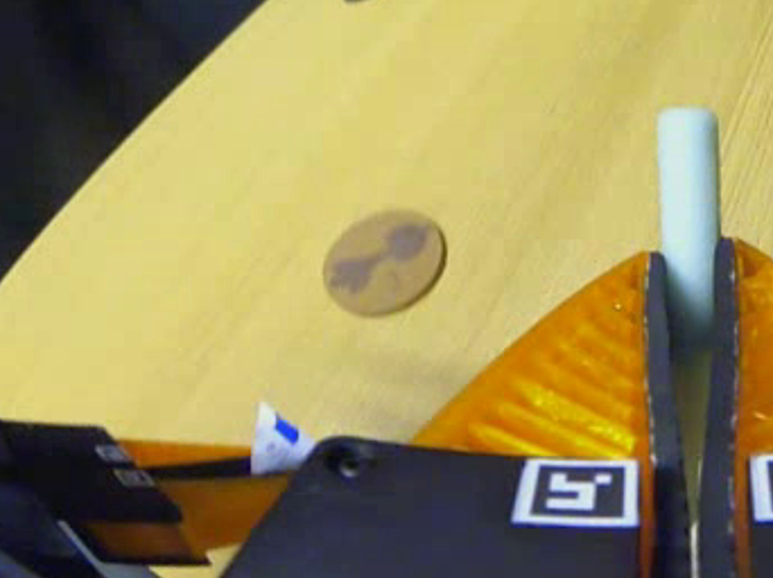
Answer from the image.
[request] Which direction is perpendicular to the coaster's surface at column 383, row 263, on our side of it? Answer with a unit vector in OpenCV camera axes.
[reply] (-0.50, -0.46, -0.73)
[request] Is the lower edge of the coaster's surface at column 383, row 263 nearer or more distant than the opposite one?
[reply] nearer
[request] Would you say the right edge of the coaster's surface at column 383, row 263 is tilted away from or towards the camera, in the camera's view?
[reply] towards
